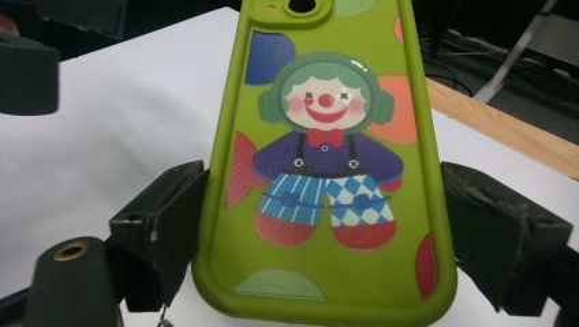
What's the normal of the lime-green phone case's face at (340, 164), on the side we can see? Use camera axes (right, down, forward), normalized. [-0.08, -0.41, -0.91]
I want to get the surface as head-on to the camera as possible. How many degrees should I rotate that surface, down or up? Turn it down by 24 degrees.
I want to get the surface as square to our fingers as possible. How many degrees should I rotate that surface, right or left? Turn it right by 7 degrees.
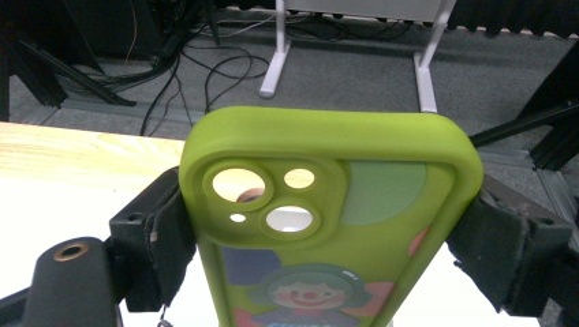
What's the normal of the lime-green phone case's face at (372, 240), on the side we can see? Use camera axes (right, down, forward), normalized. [0.00, 0.60, -0.80]
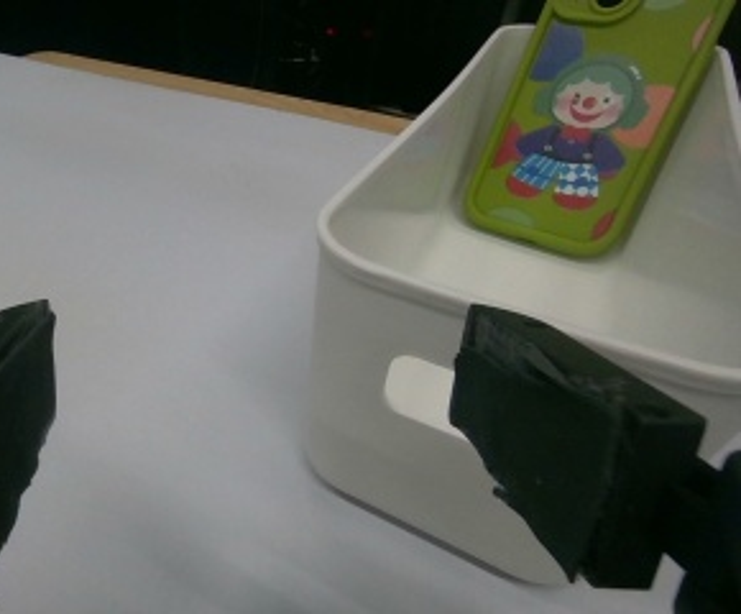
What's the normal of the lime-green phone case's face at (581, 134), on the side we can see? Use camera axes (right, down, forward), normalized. [-0.27, -0.04, -0.96]
